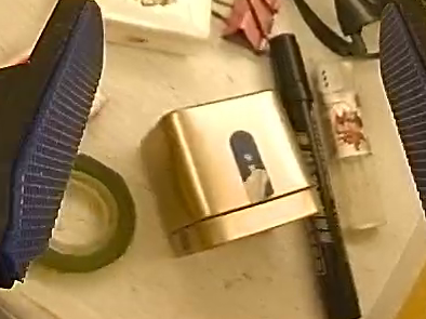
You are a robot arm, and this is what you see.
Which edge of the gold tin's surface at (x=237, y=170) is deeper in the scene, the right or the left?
The right edge.
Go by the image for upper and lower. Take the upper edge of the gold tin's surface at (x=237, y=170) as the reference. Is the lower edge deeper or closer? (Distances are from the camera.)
Closer.
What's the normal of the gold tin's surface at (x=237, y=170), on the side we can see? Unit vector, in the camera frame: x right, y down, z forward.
(0.30, -0.22, -0.93)
